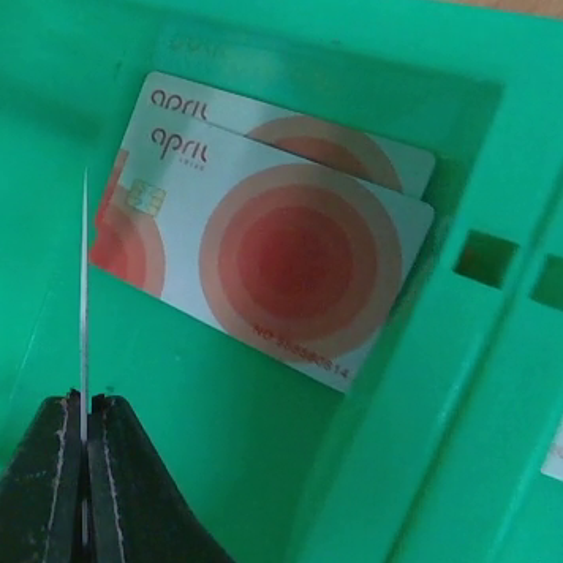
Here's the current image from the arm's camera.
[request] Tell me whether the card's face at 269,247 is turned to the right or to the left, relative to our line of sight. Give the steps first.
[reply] Normal (right, down, forward): x=-0.16, y=0.04, z=-0.99
Result: Left.
